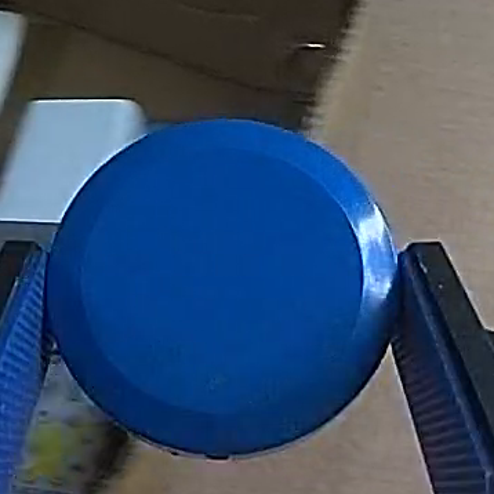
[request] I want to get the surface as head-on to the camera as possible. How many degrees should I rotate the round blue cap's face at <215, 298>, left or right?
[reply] Turn it 2 degrees right
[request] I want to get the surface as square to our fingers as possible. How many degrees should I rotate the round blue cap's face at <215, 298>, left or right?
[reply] Turn it 3 degrees right
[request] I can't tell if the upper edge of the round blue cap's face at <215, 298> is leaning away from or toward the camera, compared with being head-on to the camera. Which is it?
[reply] Away
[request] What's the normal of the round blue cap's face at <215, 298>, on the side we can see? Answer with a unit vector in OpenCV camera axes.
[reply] x=-0.01, y=-0.22, z=-0.98
